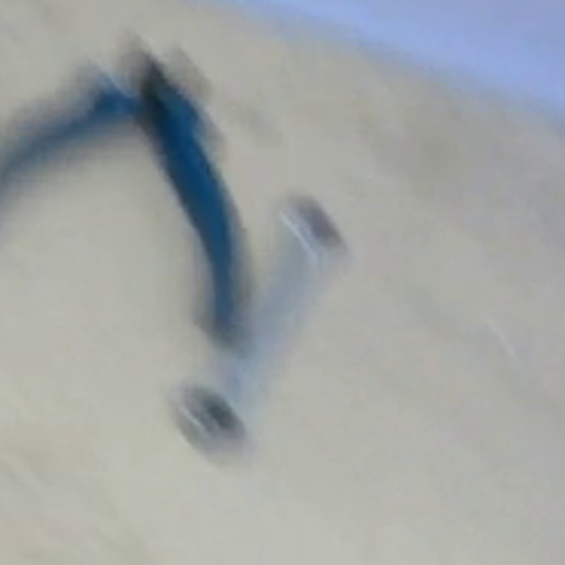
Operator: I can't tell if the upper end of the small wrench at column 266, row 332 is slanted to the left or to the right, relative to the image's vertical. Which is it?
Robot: Right.
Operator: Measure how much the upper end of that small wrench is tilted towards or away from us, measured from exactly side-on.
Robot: Away by 49°.
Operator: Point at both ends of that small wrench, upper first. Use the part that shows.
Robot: column 336, row 210 and column 199, row 448
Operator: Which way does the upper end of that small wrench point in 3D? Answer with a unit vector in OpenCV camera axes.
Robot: x=0.29, y=-0.56, z=0.77
